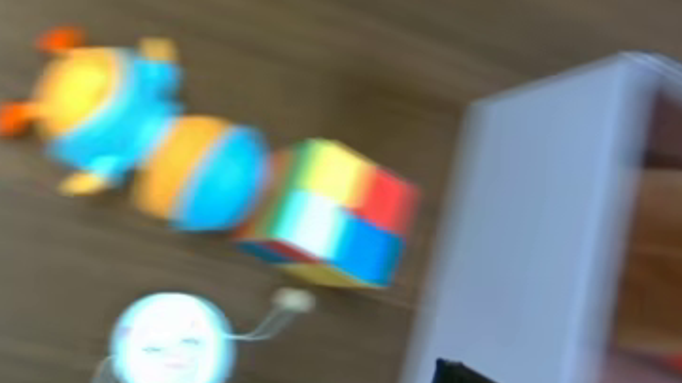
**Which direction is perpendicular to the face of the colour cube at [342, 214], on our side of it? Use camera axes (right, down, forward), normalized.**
x=0.52, y=-0.11, z=-0.85

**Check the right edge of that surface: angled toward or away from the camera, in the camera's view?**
away

